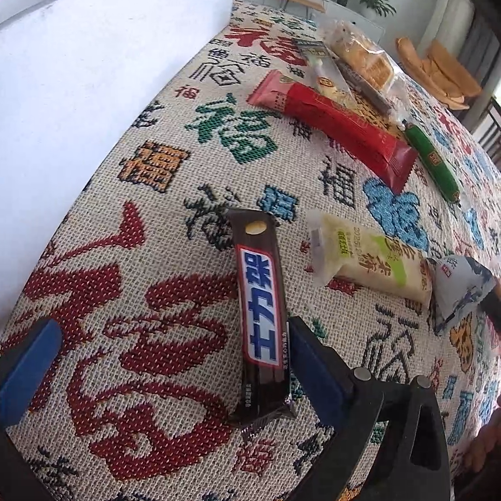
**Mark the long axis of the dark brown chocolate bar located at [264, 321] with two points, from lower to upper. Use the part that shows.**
[266, 436] and [248, 206]

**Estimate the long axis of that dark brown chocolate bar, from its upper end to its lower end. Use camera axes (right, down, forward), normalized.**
[0.13, 0.93, -0.34]

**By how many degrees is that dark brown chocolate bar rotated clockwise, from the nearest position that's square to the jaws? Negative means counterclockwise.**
-1

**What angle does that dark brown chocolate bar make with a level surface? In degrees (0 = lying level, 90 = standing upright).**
0°

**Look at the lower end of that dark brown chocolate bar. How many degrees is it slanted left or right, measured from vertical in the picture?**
right by 4°

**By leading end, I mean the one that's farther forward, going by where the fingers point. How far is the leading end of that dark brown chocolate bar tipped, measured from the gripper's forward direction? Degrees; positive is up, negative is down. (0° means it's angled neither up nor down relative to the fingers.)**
52

